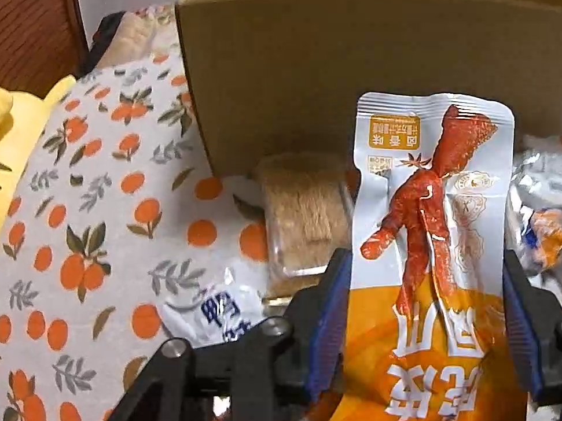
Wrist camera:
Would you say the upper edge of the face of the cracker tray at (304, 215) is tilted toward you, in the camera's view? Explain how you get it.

Normal (right, down, forward): (-0.10, -0.60, -0.79)
Result: No.

